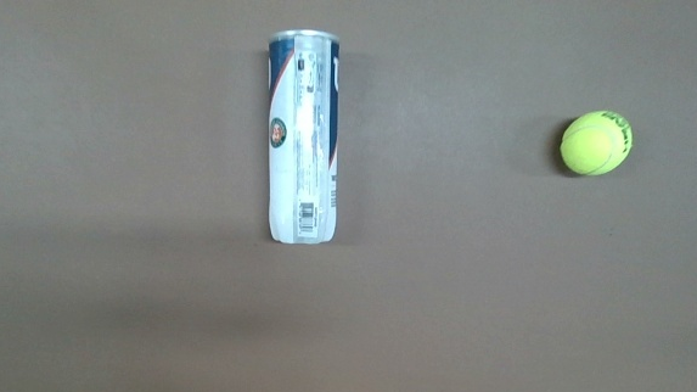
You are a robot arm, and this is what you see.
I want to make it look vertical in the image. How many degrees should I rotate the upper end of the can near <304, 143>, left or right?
0°

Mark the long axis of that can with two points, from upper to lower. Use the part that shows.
<303, 31> and <305, 242>

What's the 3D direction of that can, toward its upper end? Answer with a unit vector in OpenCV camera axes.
[0.01, -1.00, -0.05]

